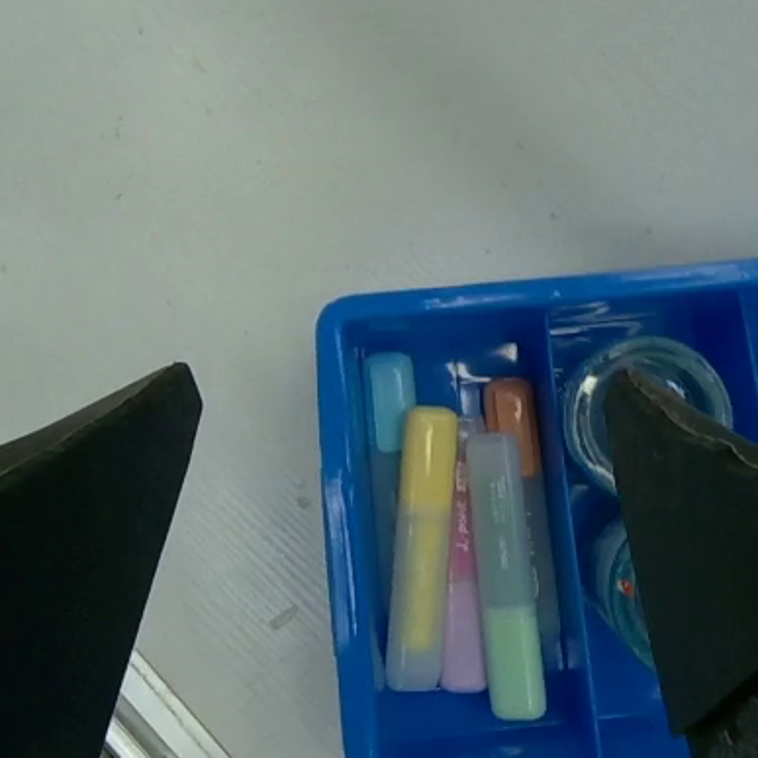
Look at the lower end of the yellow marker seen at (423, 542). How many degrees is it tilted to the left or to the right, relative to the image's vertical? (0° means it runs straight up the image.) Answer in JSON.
{"direction": "left", "degrees": 4}
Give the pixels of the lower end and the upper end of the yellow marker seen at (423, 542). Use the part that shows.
(414, 691) and (432, 407)
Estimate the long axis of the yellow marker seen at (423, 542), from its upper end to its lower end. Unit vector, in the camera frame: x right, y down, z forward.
x=-0.07, y=0.99, z=-0.09
